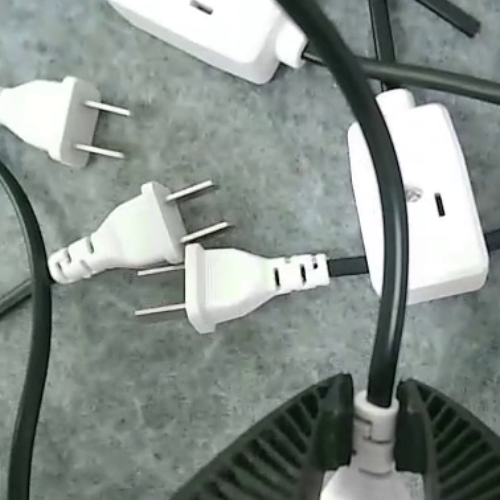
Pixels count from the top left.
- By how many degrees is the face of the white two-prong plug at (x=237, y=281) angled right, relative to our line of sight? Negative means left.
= -12
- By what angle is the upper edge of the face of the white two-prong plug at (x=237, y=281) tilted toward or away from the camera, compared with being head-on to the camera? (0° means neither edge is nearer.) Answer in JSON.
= {"direction": "away", "degrees": 15}
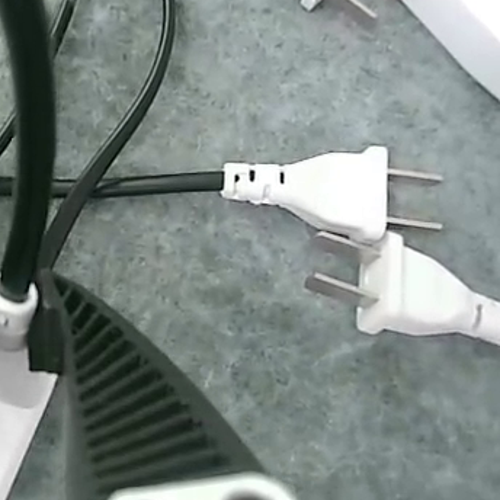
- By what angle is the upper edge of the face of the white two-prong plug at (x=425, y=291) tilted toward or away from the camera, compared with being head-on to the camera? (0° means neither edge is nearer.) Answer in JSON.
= {"direction": "away", "degrees": 17}
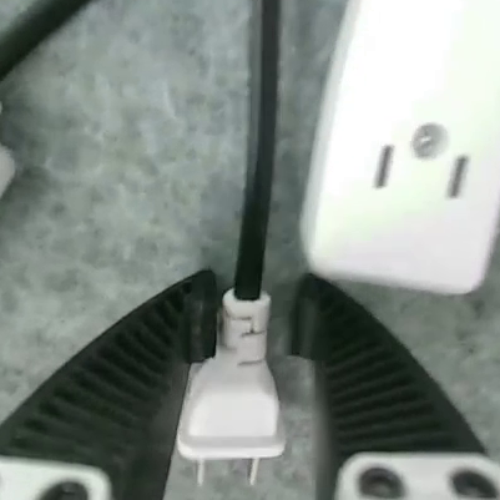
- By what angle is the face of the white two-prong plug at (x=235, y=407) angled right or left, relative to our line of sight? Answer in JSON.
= {"direction": "left", "degrees": 4}
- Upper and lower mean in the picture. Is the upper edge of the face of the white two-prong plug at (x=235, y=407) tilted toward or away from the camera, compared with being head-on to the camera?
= toward
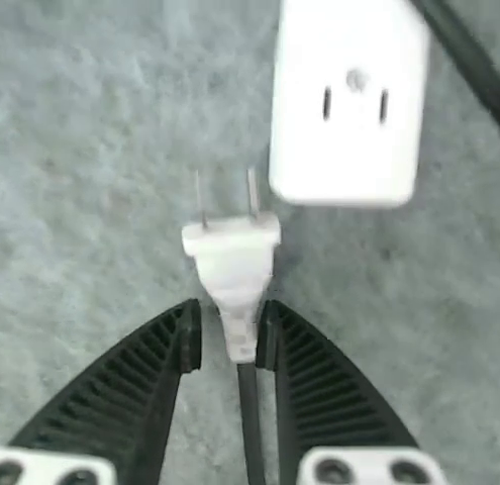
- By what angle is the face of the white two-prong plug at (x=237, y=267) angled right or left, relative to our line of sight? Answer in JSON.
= {"direction": "right", "degrees": 3}
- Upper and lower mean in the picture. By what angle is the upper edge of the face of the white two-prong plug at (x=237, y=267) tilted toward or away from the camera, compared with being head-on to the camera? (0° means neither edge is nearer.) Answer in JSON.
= {"direction": "toward", "degrees": 22}
